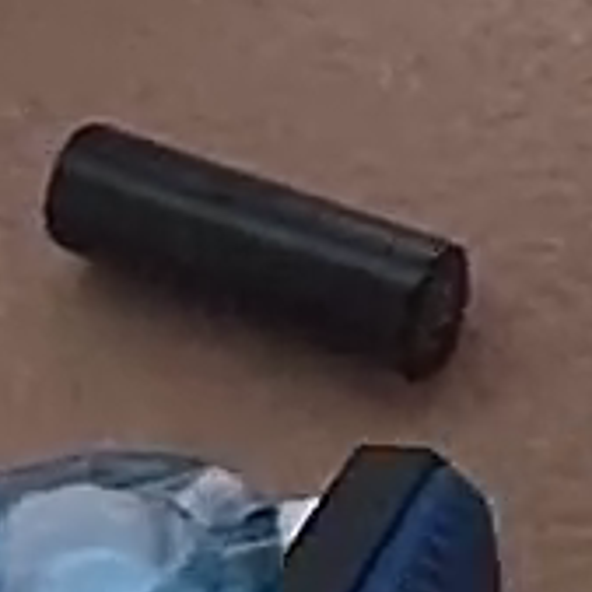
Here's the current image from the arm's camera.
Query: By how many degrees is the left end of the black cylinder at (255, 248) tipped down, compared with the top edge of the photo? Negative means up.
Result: -20
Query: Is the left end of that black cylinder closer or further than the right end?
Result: Further.
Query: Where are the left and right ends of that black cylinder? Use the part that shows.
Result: (51, 172) and (462, 320)
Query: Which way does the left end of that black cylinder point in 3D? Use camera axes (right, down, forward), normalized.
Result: x=-0.86, y=-0.29, z=0.41
